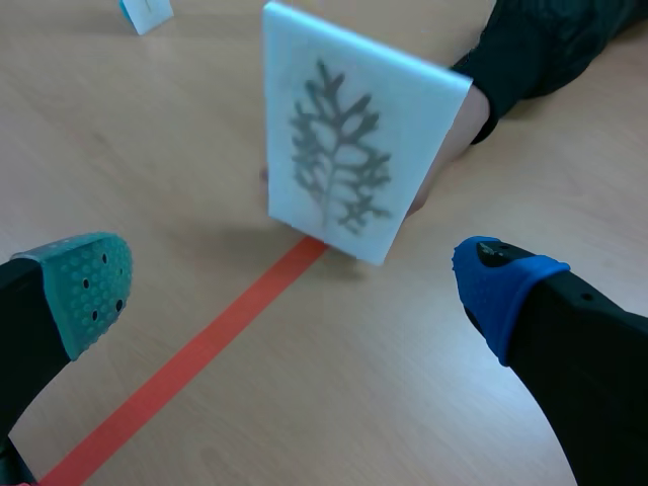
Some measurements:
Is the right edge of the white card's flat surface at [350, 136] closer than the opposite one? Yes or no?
yes
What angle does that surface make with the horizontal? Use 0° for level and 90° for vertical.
81 degrees
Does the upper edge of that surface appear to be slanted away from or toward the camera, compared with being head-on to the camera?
toward
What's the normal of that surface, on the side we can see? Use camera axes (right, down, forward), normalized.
[-0.41, 0.74, -0.53]
